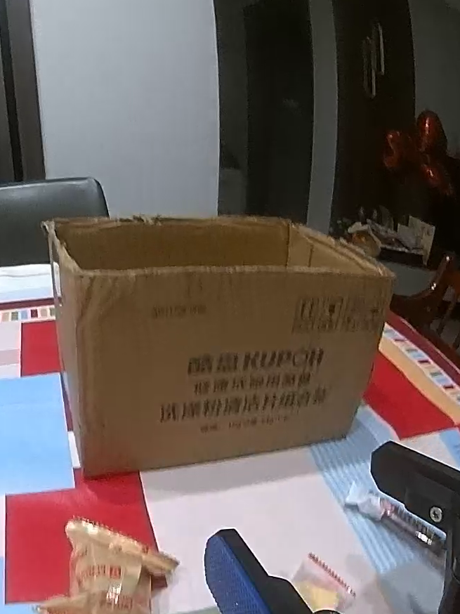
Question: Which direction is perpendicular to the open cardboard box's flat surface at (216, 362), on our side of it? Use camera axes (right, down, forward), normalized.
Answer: [0.41, 0.41, -0.82]

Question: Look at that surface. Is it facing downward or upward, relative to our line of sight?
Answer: down

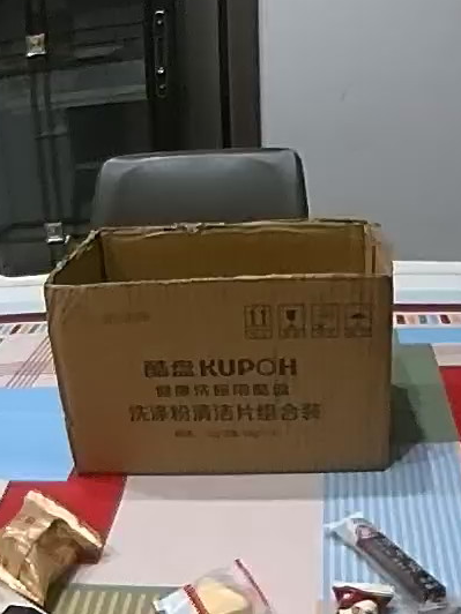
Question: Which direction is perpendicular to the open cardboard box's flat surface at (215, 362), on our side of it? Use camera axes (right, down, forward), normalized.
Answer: [-0.11, 0.37, -0.92]

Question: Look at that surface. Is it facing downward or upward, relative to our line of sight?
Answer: down

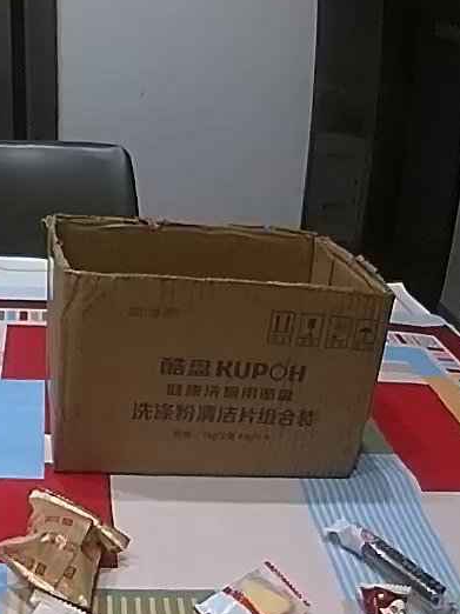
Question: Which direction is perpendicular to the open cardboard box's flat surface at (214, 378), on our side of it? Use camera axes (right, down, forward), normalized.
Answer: [0.24, 0.38, -0.89]

